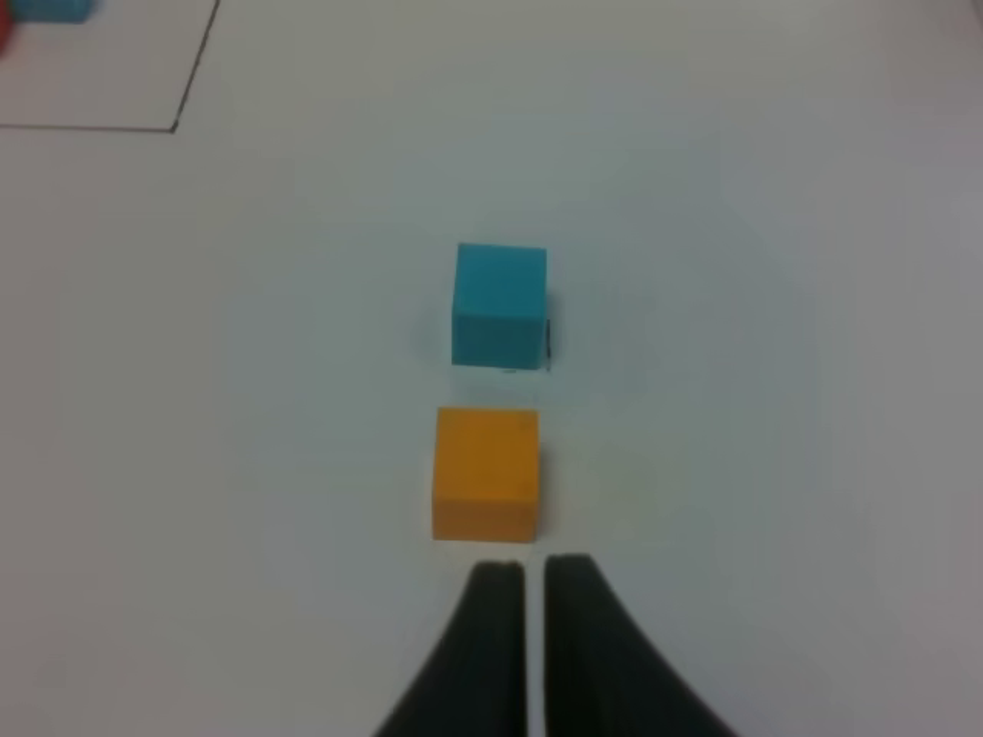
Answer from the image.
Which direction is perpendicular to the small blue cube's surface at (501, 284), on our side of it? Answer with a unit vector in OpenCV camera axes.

x=0.06, y=-0.57, z=-0.82

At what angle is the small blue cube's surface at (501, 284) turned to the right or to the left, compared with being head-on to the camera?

5 degrees right

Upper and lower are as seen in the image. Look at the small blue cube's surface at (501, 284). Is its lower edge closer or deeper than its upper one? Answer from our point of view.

closer

